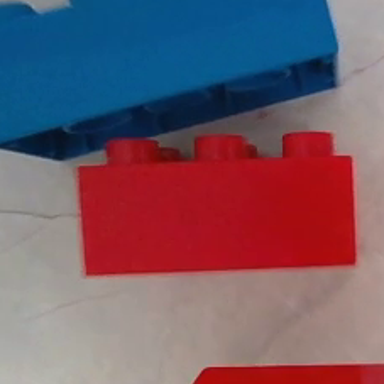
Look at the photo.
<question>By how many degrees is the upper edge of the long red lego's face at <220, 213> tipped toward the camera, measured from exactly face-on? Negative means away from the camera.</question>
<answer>2</answer>
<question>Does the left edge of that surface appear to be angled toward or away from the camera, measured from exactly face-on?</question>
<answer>Away.</answer>
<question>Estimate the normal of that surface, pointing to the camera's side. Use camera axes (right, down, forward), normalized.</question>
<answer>(-0.23, 0.01, -0.97)</answer>
